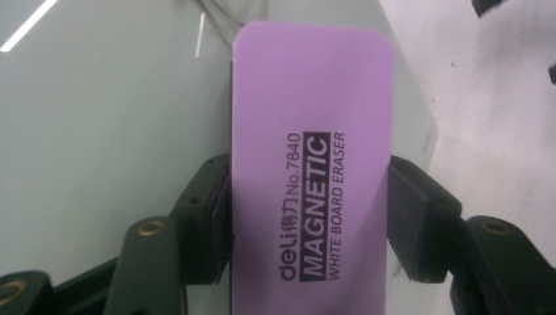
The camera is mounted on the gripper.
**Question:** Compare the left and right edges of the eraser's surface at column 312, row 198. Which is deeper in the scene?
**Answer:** The right edge.

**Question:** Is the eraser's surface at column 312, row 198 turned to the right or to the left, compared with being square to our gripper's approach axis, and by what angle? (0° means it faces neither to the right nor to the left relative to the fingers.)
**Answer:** To the right by 7 degrees.

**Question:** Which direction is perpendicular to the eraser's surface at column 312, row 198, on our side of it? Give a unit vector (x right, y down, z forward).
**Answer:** [0.12, 0.00, -0.99]

